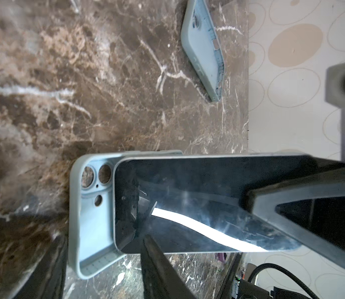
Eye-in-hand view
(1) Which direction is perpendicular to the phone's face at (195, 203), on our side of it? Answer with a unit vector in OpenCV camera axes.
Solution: (0.43, 0.16, -0.89)
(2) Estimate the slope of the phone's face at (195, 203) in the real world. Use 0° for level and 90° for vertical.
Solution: 38°
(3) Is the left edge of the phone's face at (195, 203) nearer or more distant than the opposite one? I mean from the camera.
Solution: nearer
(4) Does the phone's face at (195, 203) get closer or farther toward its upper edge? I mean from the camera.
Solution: closer
